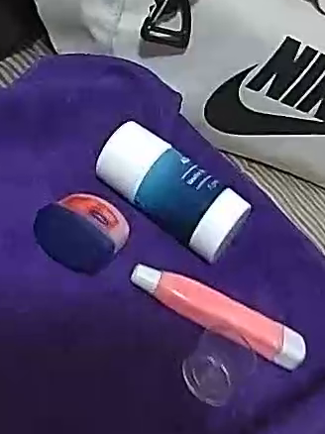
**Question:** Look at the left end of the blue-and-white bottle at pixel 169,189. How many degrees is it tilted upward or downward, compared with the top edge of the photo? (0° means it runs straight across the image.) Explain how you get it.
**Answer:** Ends: left 103,143; right 233,237
Result: 36 degrees upward.

